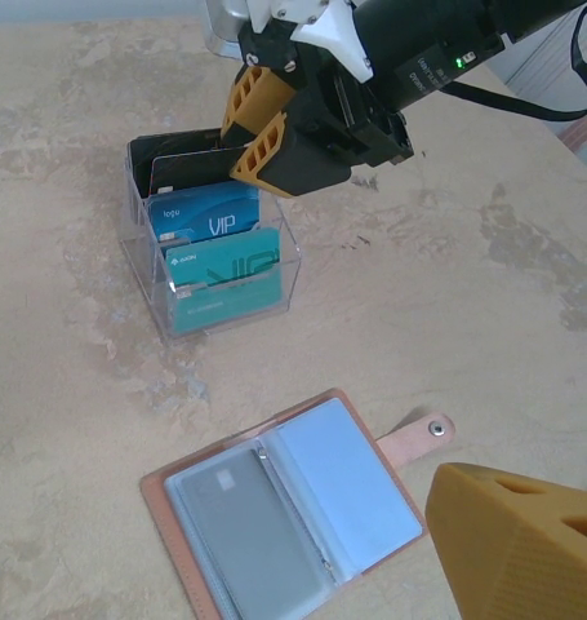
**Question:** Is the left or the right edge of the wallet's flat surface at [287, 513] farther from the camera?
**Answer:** right

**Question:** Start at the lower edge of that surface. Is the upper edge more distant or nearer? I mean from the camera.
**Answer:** more distant

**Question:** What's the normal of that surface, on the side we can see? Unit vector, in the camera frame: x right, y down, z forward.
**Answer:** [0.42, -0.48, -0.77]

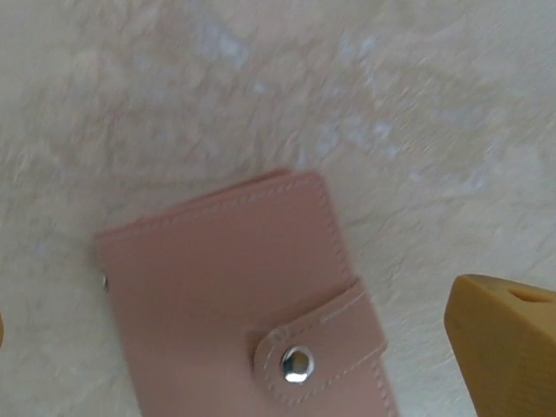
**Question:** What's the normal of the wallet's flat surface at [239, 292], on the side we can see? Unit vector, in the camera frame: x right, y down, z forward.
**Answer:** [0.14, 0.02, -0.99]

